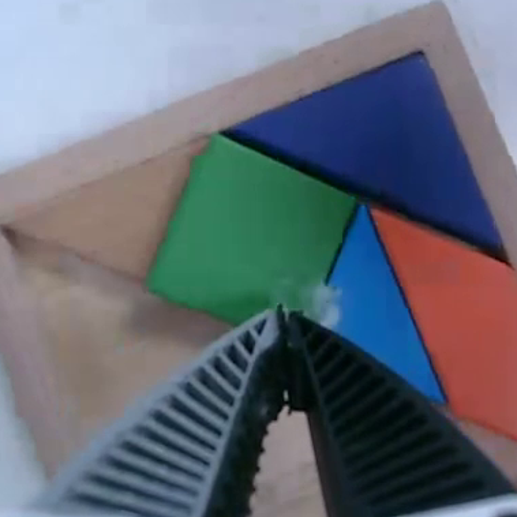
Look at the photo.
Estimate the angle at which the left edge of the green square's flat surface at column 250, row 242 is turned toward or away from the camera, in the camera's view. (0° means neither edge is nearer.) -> Away by 5°
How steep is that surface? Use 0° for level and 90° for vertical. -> 3°
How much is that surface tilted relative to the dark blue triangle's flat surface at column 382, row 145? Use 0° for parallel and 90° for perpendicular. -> 3°
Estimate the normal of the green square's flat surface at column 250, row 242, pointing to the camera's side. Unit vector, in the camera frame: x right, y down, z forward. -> x=-0.08, y=0.00, z=-1.00
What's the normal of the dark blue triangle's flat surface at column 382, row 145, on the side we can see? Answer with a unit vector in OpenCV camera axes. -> x=-0.04, y=-0.03, z=-1.00
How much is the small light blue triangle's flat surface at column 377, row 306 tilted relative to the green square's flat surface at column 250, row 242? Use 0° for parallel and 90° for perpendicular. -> 3°
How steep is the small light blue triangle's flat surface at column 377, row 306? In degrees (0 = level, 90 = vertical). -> 1°
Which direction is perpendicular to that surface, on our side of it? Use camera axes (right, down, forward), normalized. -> x=-0.03, y=-0.02, z=-1.00
